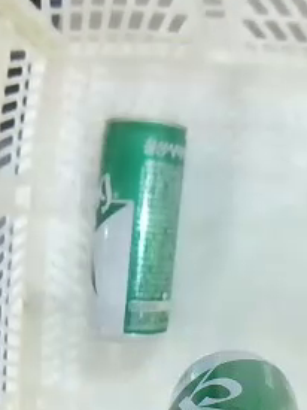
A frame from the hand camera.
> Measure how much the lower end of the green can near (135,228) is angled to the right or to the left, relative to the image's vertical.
Left by 2°.
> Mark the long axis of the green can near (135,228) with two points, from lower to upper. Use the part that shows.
(131,335) and (140,120)
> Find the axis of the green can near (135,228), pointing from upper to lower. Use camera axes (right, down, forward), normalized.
x=-0.05, y=1.00, z=-0.02
